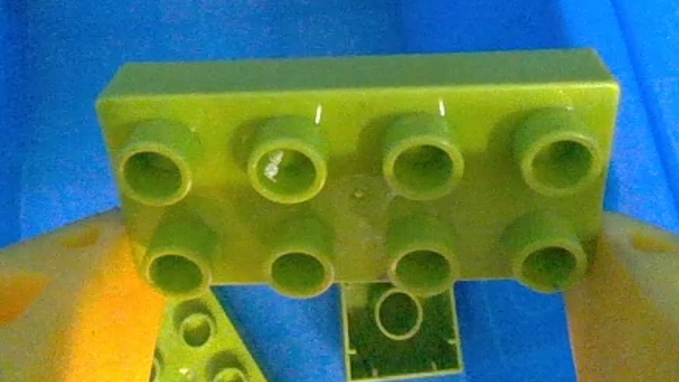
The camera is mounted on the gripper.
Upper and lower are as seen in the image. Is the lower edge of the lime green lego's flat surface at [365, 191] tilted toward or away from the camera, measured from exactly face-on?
Away.

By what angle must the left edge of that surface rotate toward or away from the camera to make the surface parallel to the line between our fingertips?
Turn it away from the camera by 1 degree.

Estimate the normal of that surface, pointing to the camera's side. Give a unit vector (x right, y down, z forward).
[-0.01, 0.59, -0.81]

